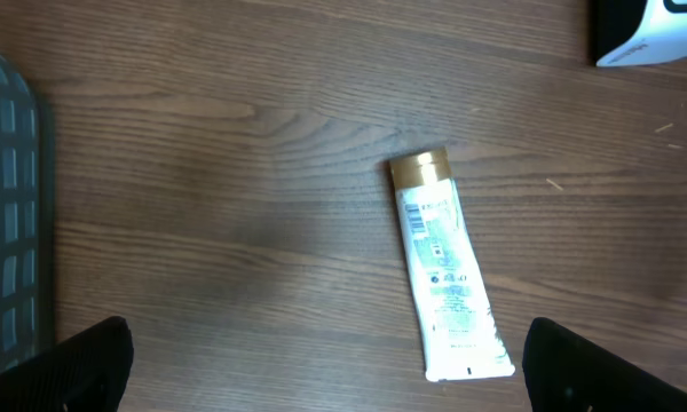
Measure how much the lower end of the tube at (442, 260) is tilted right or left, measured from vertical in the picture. 15 degrees right
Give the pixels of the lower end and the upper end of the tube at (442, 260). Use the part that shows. (473, 379) and (413, 153)
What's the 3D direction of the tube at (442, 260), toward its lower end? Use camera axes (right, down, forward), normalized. x=0.26, y=0.96, z=0.04
